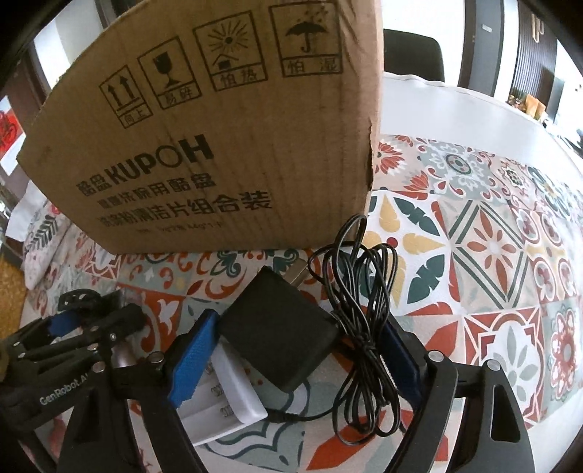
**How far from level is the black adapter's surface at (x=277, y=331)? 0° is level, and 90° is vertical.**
8°

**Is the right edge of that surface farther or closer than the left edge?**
Closer

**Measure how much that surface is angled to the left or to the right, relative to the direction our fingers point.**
15° to the left

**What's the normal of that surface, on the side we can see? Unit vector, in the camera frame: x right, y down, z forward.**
[-0.22, -0.45, -0.87]

